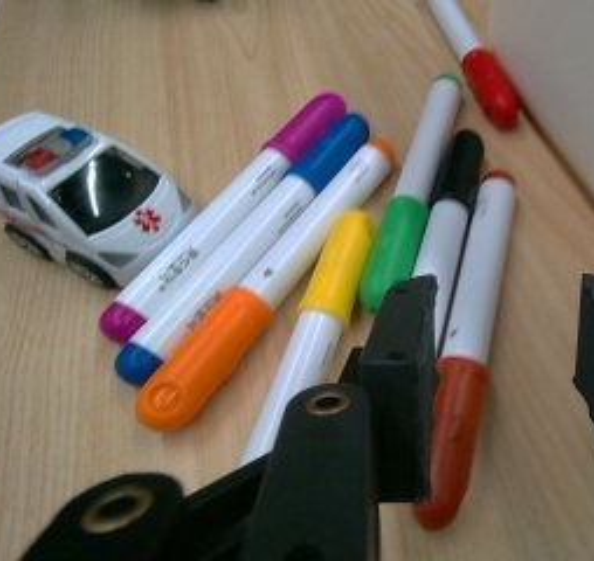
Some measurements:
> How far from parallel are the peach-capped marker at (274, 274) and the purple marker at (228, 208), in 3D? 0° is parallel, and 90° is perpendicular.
1 deg
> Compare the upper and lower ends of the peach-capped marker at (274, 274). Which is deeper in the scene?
Upper
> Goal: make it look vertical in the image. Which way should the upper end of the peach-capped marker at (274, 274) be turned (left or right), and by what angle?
Turn it left by 40 deg
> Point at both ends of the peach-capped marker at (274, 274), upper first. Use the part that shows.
(384, 141) and (148, 427)
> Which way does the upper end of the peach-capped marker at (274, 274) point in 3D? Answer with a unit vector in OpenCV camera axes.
(0.55, -0.73, 0.40)
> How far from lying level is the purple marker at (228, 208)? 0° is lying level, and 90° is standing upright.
1 deg
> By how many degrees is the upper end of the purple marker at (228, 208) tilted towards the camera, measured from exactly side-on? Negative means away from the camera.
-27
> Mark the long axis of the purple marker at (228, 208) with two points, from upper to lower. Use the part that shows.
(337, 94) and (107, 336)
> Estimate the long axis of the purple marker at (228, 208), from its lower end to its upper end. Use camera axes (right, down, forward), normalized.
(0.54, -0.75, 0.39)
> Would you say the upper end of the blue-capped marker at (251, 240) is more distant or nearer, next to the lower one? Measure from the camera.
More distant
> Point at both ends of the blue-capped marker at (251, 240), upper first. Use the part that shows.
(365, 119) and (121, 377)
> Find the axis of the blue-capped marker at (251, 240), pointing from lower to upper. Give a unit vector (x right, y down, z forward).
(0.57, -0.73, 0.38)
